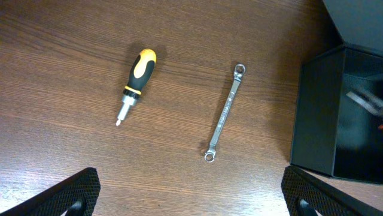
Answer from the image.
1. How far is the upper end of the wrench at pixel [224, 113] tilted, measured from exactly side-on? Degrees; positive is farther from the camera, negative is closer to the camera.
5
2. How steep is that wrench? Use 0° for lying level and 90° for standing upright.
4°
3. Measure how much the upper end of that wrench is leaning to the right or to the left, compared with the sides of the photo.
To the right by 21°
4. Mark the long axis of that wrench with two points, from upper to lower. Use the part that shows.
[243, 64] and [206, 161]
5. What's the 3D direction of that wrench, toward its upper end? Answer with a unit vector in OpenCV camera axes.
[0.36, -0.93, 0.05]
